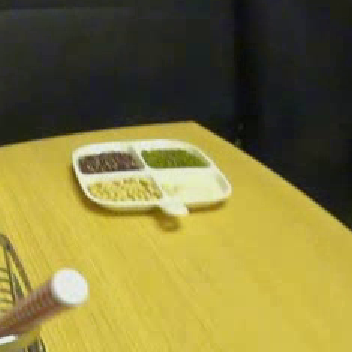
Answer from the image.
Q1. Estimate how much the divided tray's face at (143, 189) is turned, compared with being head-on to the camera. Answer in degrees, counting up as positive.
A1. 58

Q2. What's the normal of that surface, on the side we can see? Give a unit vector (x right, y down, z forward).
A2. (0.07, -0.86, -0.50)

